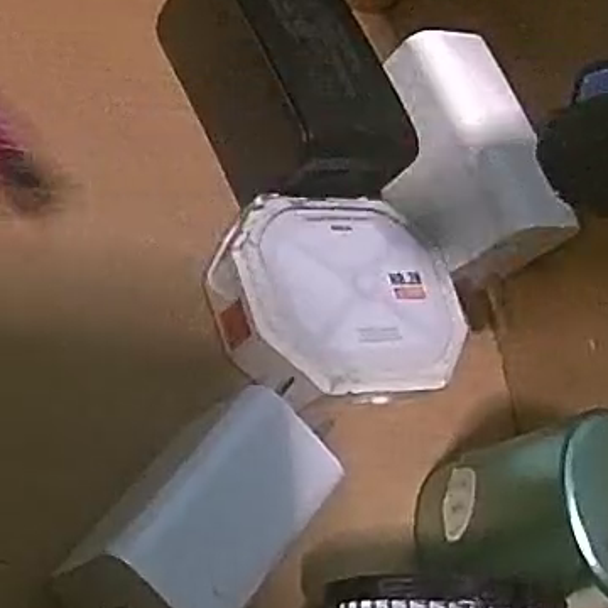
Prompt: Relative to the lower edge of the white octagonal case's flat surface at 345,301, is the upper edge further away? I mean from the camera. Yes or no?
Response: yes

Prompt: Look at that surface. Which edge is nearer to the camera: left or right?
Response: left

